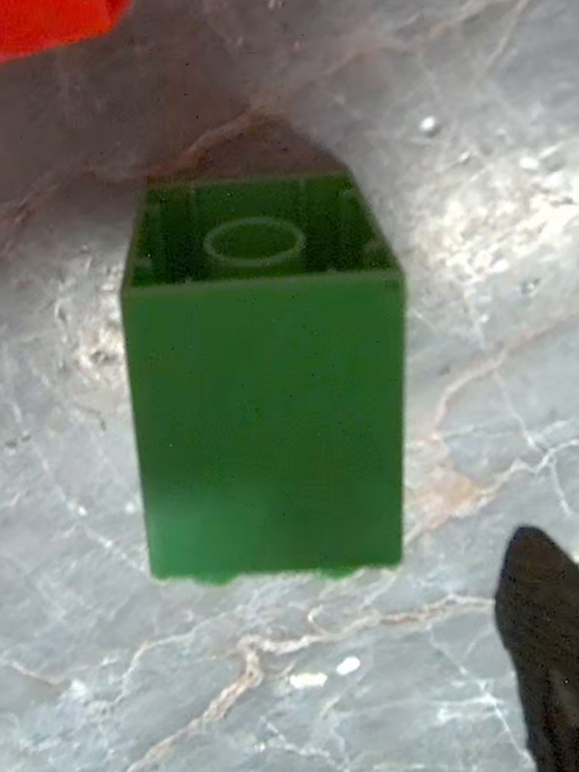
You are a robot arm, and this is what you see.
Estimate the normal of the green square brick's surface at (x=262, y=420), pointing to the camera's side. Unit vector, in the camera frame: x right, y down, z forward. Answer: (0.09, 0.54, -0.84)
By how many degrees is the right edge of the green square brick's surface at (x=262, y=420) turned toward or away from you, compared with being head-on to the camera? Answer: 4° away
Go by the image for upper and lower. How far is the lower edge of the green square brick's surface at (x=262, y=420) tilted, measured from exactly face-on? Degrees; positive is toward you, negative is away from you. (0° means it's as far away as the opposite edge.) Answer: -35
